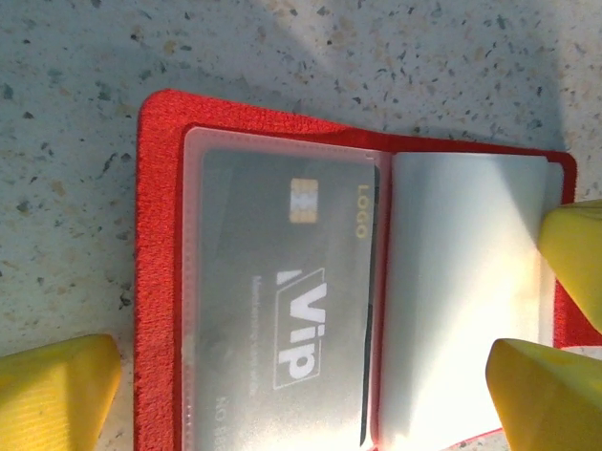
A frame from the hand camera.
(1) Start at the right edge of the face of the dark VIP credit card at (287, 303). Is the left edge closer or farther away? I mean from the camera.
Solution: Closer
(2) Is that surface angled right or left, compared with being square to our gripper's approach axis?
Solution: Right
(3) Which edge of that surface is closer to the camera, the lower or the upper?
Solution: Upper
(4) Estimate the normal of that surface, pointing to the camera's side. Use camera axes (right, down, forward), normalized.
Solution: [0.46, 0.09, -0.88]
